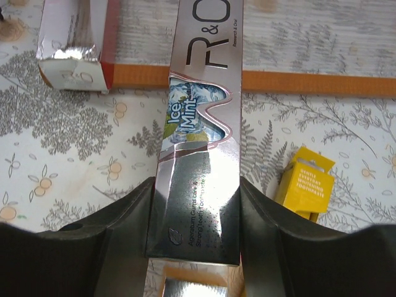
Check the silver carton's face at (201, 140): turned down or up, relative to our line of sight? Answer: up
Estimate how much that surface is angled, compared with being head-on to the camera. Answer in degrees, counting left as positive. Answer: 0
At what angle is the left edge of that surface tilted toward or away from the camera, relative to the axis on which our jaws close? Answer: 0 degrees
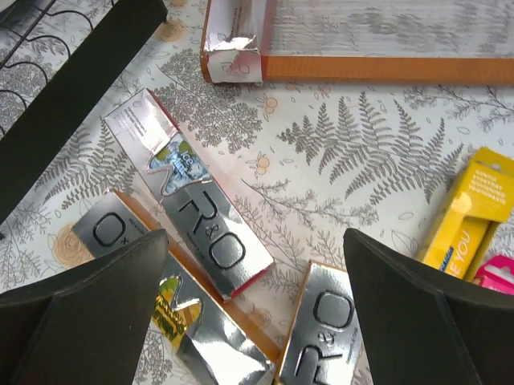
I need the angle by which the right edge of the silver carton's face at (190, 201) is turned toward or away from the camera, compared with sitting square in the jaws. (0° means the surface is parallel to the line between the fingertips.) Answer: 8 degrees toward
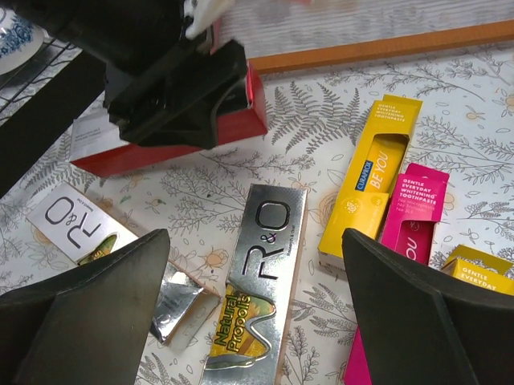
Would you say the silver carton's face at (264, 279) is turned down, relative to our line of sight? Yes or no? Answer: no
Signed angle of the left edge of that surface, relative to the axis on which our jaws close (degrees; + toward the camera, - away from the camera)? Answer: -9
